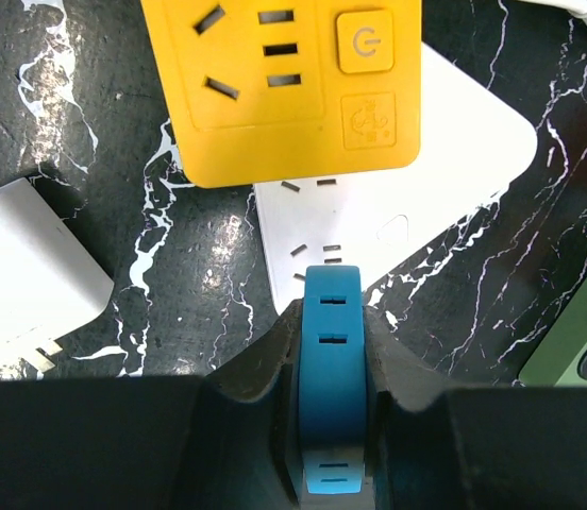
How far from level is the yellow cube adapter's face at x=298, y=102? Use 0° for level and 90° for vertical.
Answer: 6°
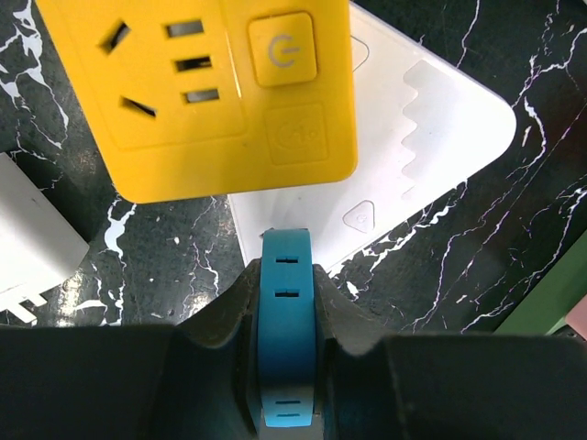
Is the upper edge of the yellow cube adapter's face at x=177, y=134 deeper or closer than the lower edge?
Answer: closer
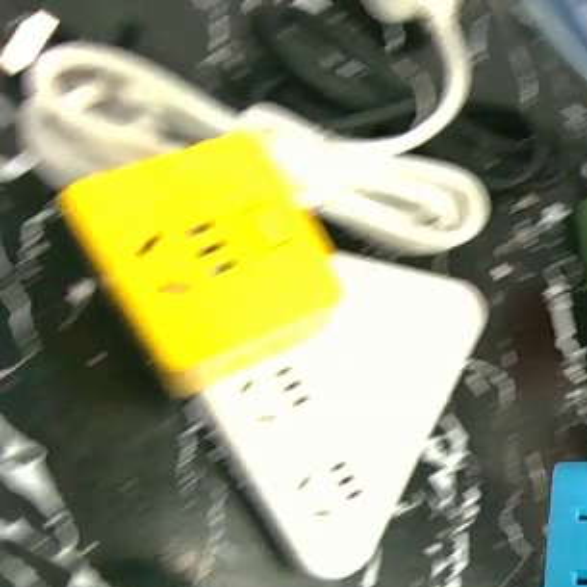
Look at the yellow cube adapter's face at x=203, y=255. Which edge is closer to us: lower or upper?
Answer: lower
